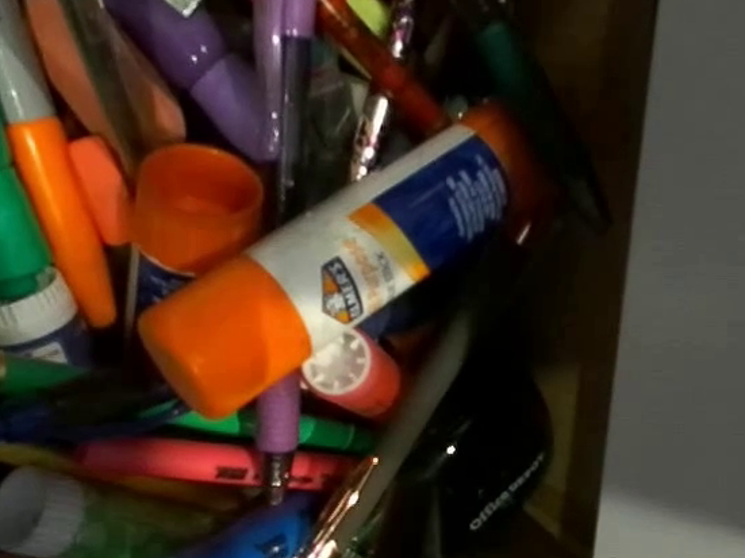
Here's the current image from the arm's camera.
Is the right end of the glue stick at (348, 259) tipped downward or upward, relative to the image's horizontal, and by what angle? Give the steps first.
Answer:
Ends: right (525, 143); left (165, 379)
Result: 33 degrees upward
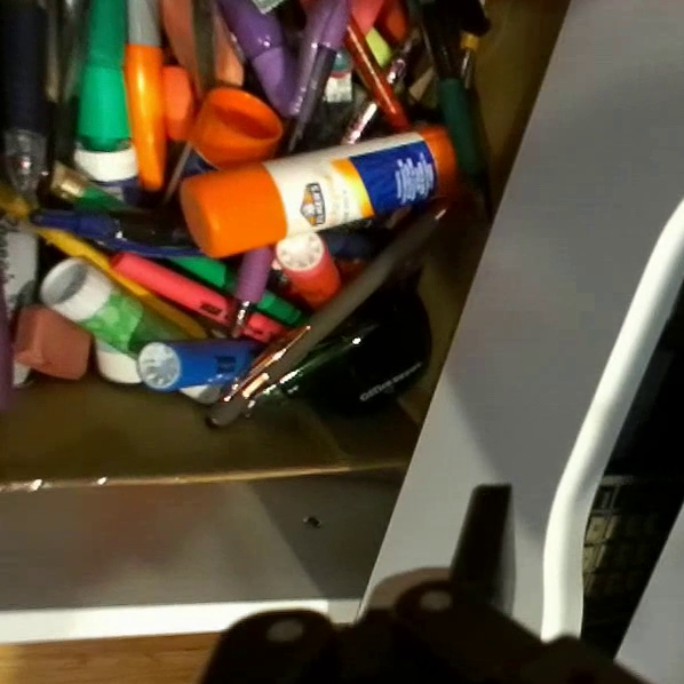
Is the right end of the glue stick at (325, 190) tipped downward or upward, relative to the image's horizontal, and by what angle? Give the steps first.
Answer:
Ends: right (454, 155); left (188, 226)
Result: 15 degrees upward
